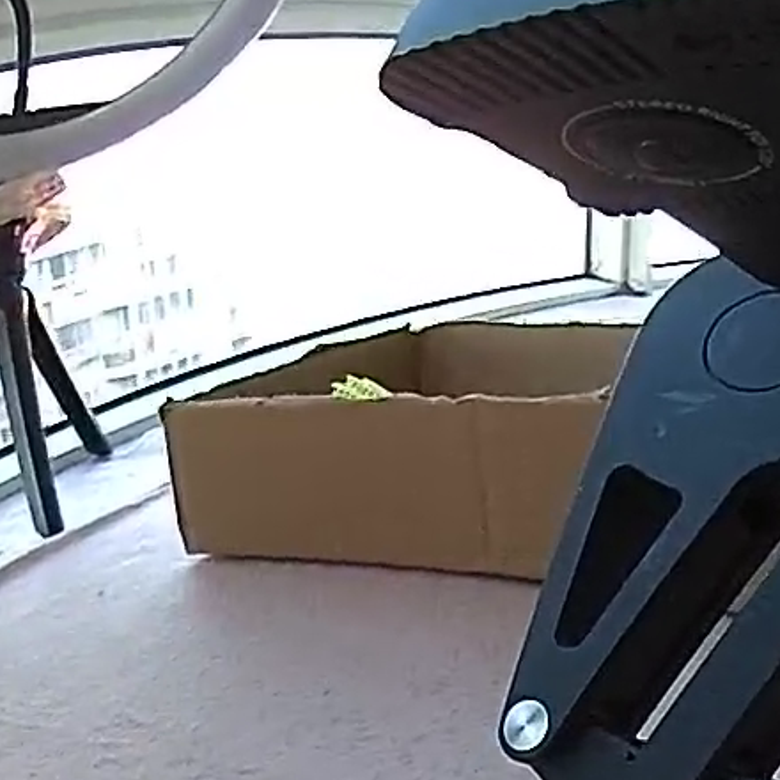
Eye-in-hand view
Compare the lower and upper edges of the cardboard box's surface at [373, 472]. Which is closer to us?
upper

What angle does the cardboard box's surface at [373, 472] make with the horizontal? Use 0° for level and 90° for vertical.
87 degrees

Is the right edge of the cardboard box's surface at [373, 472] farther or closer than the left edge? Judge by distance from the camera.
closer

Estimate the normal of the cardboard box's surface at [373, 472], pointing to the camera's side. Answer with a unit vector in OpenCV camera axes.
(-0.61, 0.25, -0.75)

